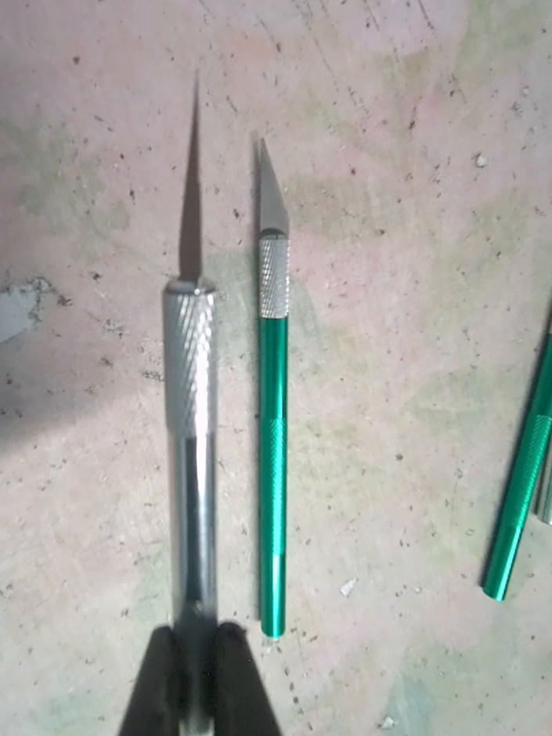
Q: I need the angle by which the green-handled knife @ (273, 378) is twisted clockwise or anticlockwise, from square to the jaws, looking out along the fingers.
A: Anticlockwise by 2 degrees.
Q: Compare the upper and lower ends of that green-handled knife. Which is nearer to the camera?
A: The upper end.
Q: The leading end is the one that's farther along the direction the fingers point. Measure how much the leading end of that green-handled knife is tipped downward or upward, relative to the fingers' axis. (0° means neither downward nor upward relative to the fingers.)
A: Upward by 75 degrees.
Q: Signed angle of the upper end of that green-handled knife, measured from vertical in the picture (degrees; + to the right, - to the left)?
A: 0
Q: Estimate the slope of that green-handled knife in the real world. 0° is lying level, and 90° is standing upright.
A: 1 degree.
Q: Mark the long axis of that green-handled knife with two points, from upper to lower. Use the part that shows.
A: (272, 139) and (273, 637)
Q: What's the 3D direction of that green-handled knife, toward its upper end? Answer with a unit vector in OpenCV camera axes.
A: (0.00, -0.96, -0.27)
